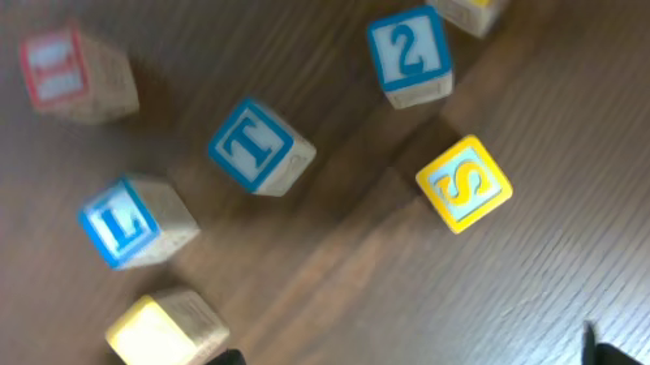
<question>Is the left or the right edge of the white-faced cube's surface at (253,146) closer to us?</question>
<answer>The right edge</answer>
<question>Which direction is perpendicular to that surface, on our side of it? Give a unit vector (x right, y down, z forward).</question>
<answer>[-0.29, -0.10, -0.95]</answer>
